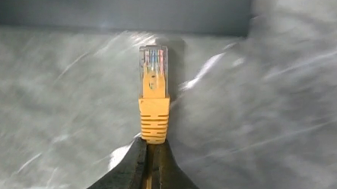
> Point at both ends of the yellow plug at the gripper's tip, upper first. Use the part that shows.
(153, 45) and (154, 143)
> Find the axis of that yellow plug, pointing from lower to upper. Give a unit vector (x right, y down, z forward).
(0.01, -0.95, -0.31)
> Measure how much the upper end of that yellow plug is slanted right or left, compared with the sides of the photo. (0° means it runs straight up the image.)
left by 1°
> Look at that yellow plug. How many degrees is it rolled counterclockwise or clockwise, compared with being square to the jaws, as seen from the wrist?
0°
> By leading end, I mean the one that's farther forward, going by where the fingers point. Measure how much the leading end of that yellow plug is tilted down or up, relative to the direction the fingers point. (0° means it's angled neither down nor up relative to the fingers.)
up by 60°
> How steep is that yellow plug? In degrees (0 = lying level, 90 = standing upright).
0°
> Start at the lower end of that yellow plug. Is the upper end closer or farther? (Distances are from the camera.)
closer
